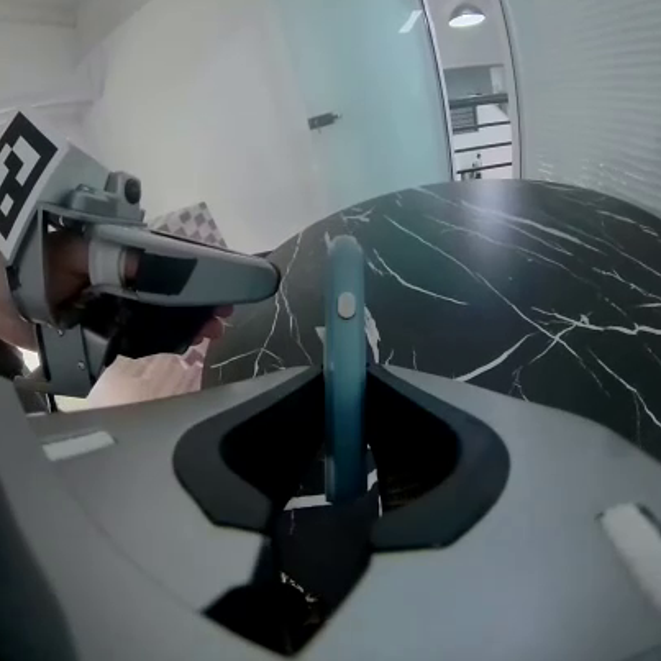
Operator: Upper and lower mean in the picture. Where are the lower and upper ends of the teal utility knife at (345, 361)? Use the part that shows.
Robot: (345, 502) and (346, 236)
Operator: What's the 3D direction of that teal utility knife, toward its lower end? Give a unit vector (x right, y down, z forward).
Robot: (-0.02, 1.00, -0.06)
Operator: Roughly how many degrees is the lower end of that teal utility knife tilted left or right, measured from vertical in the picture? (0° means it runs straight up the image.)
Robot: 0°.
